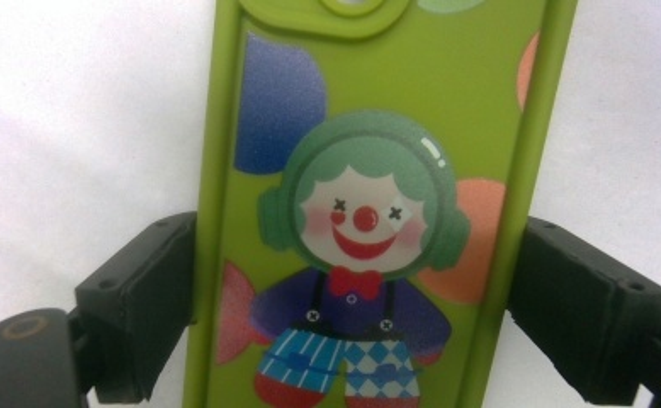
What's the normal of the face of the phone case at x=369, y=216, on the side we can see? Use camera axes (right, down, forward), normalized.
[0.01, 0.14, -0.99]
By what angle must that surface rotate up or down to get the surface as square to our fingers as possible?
Turn it down by 10°.
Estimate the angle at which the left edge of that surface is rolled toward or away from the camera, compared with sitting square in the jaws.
Away from the camera by 2°.
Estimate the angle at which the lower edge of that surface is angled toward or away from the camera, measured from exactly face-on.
Away from the camera by 10°.
